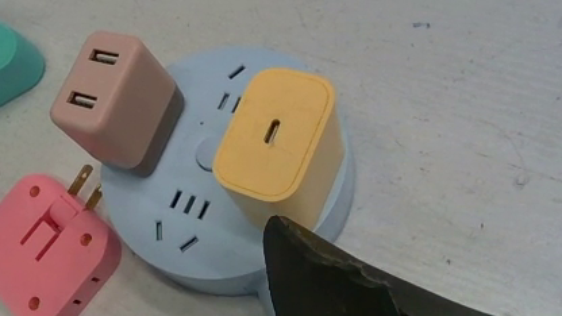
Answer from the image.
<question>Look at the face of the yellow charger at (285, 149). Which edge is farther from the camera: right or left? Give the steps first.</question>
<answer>Normal (right, down, forward): (-0.17, -0.38, -0.91)
Result: the left edge</answer>
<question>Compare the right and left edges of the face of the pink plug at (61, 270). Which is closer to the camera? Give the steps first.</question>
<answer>Normal (right, down, forward): (-0.15, -0.40, -0.90)
Result: the right edge</answer>
